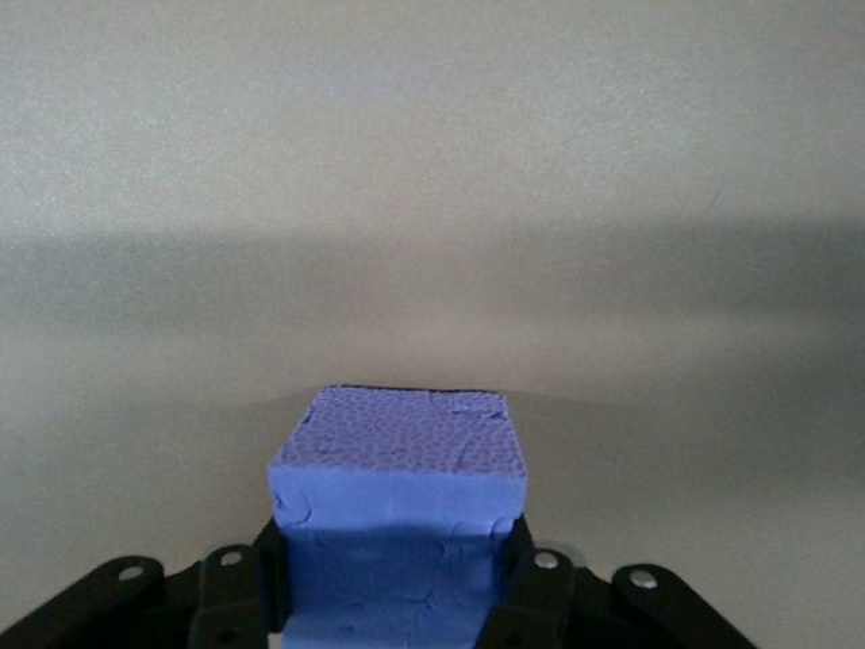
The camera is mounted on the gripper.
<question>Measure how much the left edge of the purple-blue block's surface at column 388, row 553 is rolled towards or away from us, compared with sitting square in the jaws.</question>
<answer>0°</answer>
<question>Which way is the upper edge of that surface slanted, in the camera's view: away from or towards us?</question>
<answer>Towards us</answer>
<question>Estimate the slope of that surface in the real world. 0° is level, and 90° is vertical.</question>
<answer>3°</answer>
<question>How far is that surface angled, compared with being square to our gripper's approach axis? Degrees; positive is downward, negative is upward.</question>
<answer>6</answer>
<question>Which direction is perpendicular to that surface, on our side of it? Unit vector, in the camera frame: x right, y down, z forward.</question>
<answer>(-0.02, 0.18, -0.98)</answer>
